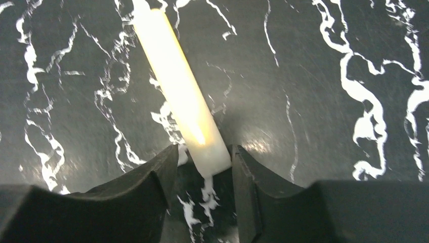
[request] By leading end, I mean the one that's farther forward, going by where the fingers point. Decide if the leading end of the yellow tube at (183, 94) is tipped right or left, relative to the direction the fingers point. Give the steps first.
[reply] Ends: upper (142, 5); lower (218, 172)
Axis, lower to upper (right, down, forward): (-0.42, -0.91, 0.07)
Fingers: (-0.01, -0.76, 0.65)
Result: Left
